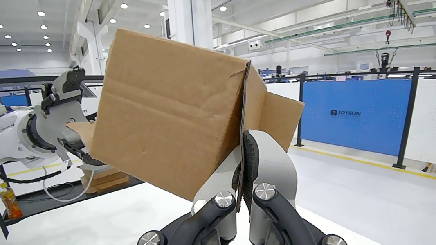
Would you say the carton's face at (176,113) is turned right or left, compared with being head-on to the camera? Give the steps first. Normal (right, down, forward): x=-0.31, y=0.00, z=-0.95
Result: left
